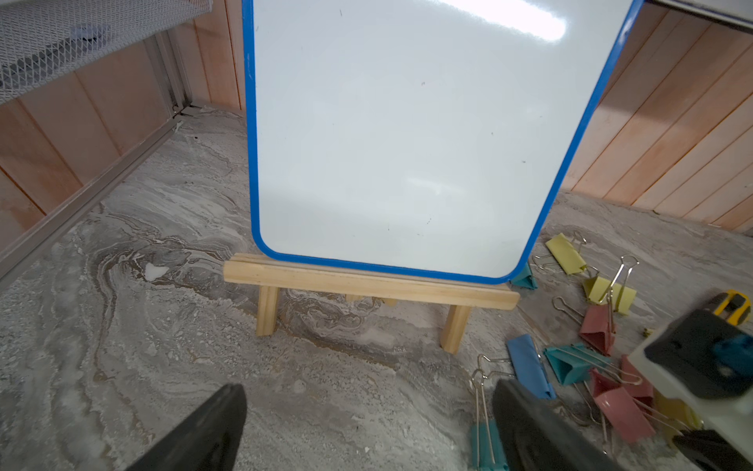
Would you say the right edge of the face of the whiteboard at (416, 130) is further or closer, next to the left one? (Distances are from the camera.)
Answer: further
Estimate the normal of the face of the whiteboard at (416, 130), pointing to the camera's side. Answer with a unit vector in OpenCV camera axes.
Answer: x=0.10, y=0.43, z=-0.90
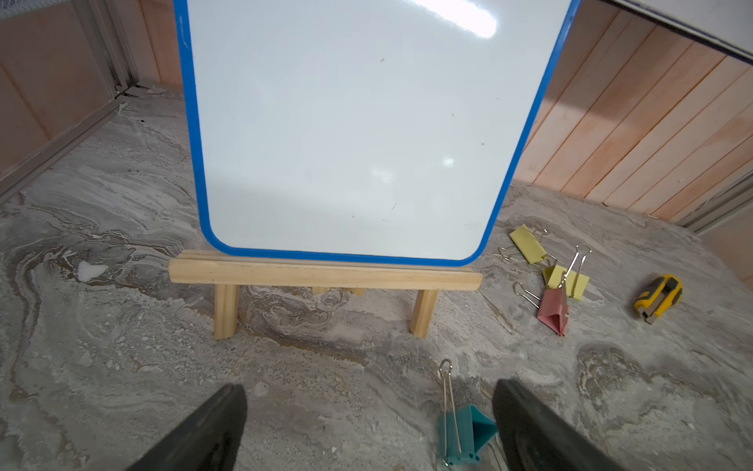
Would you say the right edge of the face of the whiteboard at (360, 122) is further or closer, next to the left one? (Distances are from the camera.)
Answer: further
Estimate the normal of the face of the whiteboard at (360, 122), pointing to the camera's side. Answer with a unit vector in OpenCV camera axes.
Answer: x=0.20, y=0.44, z=-0.88
